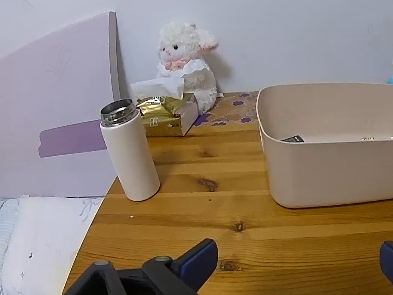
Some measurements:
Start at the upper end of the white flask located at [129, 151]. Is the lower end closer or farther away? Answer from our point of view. farther away
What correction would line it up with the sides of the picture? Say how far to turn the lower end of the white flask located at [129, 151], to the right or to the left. turn it 17 degrees to the left
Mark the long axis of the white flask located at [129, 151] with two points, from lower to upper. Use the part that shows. [146, 200] and [115, 101]
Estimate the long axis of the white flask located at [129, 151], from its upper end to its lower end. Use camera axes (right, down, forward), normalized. [0.17, 0.85, 0.50]
